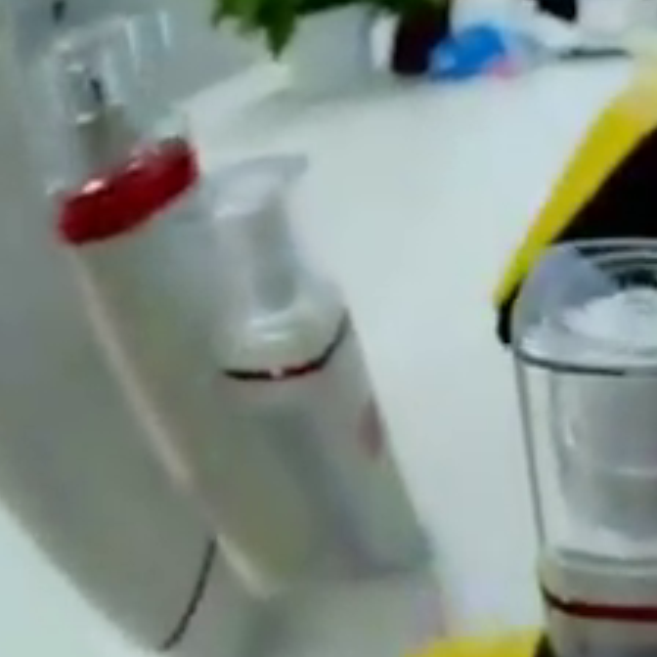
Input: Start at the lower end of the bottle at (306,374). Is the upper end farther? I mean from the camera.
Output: nope
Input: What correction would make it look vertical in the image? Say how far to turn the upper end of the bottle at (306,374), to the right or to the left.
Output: turn it right by 22°
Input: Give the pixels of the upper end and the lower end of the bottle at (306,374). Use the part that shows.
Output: (234,165) and (401,575)
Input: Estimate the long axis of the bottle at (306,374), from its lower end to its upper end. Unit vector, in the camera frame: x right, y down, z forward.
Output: (-0.32, -0.85, -0.41)
